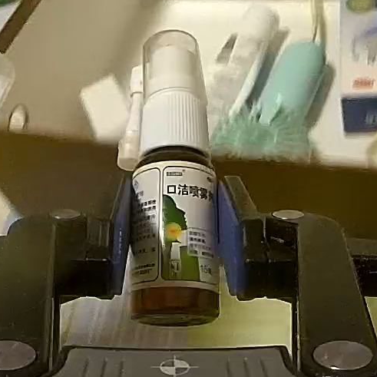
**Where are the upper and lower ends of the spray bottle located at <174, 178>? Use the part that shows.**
<172, 30> and <176, 325>

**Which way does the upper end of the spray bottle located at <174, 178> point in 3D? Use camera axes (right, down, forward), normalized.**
(-0.02, -0.86, 0.51)

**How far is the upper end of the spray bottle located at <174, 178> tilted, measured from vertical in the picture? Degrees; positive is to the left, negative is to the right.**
1

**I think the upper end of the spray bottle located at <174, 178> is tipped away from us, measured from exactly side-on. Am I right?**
Yes.

